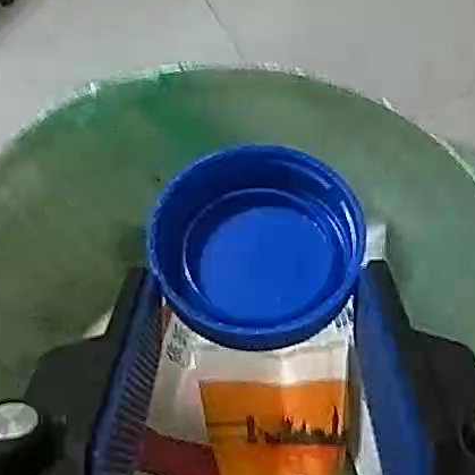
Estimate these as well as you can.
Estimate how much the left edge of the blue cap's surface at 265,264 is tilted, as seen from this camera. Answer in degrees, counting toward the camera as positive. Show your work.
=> Normal (right, down, forward): (-0.10, -0.41, -0.91)
Result: -4
